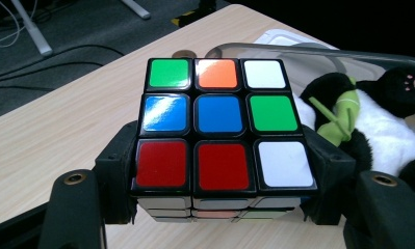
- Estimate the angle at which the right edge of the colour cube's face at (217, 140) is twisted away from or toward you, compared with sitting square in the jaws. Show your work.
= Normal (right, down, forward): (0.03, -0.51, -0.86)
Line between the fingertips: (1.00, 0.00, 0.06)
Result: toward me by 1 degree
